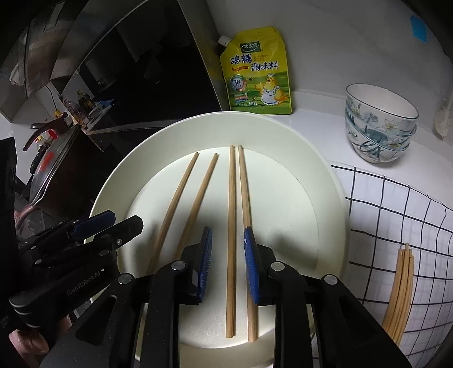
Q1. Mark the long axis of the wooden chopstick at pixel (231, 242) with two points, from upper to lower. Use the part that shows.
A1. (232, 145) and (230, 337)

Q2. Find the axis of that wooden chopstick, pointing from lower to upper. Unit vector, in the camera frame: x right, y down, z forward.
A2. x=0.02, y=-0.83, z=0.56

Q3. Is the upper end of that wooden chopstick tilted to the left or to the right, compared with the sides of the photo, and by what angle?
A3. 1 degree right

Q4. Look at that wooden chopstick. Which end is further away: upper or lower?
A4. Upper

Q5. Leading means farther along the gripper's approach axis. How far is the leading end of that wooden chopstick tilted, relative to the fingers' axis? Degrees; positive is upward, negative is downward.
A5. 44

